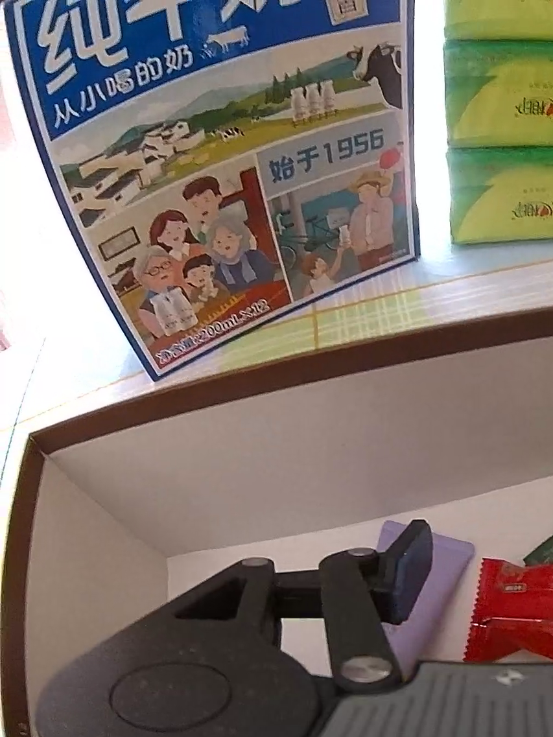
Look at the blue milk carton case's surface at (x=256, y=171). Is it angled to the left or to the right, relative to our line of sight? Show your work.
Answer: Normal (right, down, forward): (0.30, 0.62, -0.72)
Result: right
